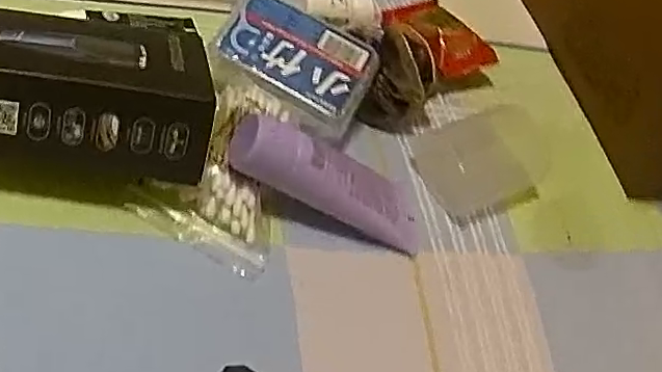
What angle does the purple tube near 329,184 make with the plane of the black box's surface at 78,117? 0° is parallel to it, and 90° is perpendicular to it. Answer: 4 degrees
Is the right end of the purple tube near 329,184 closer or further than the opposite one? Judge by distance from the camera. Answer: further
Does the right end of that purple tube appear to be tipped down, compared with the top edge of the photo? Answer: yep
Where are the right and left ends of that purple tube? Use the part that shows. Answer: 421,240 and 235,130
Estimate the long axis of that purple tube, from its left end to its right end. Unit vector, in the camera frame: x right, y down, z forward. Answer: x=0.74, y=0.42, z=0.52
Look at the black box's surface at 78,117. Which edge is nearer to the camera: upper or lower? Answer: the upper edge
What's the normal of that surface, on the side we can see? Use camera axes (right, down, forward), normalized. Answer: x=0.23, y=0.47, z=-0.85
